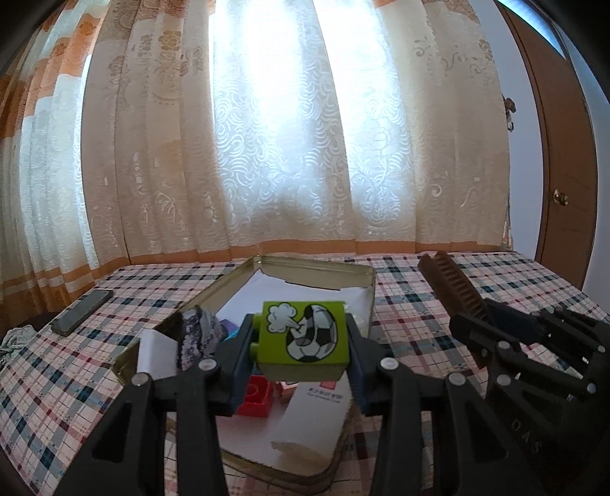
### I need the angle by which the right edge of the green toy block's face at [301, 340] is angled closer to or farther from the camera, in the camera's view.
0 degrees

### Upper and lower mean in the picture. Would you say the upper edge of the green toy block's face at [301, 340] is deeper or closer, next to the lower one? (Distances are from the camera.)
deeper

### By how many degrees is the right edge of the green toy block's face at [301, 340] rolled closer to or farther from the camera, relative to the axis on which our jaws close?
closer to the camera by 2 degrees

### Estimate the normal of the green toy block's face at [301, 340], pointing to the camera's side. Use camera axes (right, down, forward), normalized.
x=0.01, y=-0.72, z=-0.69

